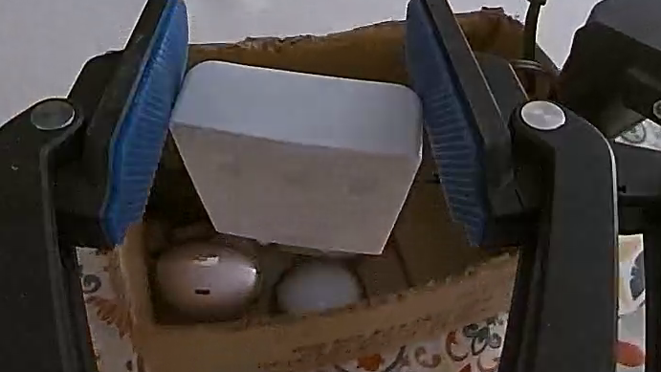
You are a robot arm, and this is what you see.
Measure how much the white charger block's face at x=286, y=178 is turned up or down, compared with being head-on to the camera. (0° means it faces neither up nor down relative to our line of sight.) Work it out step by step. Normal (right, down, forward): (-0.06, 0.88, -0.47)
Result: Down by 61°
